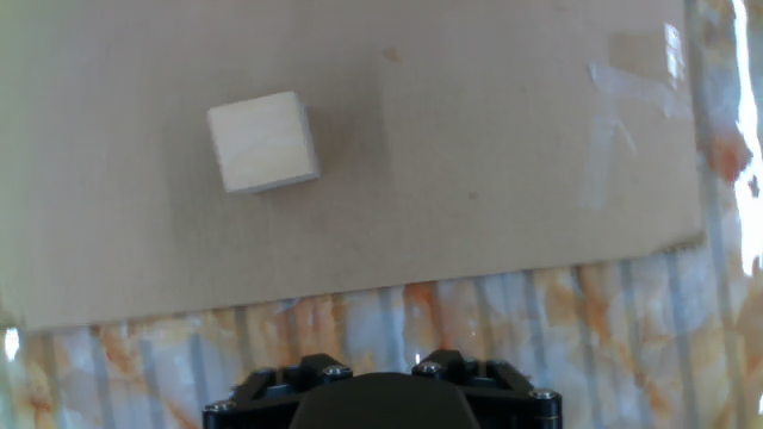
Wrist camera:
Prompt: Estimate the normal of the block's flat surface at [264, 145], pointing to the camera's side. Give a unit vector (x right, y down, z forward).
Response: (0.00, 0.00, -1.00)

